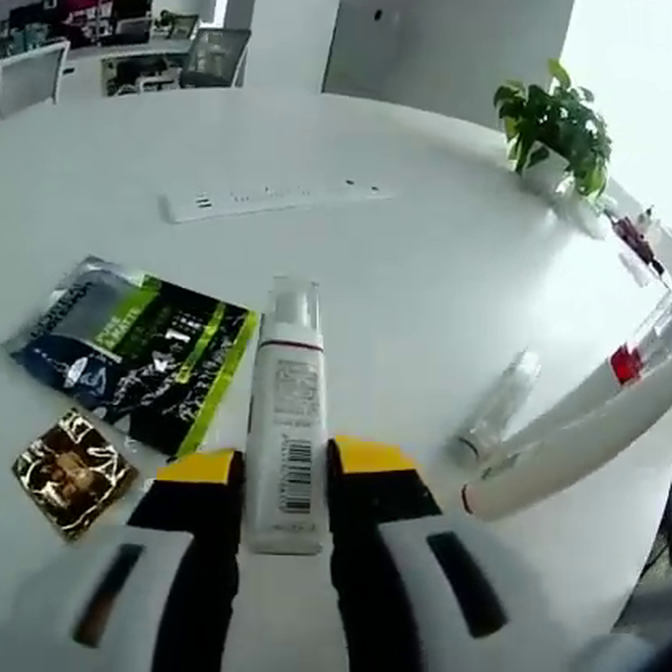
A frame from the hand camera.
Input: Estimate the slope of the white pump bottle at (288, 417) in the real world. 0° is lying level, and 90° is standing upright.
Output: 3 deg
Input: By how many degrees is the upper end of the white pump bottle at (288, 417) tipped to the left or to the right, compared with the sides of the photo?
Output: 2 deg right
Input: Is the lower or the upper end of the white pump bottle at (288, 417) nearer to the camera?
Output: lower
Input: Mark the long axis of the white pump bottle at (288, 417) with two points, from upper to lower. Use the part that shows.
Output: (292, 277) and (283, 554)
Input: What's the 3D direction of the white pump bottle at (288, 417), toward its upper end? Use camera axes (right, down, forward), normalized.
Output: x=-0.08, y=-0.76, z=0.65
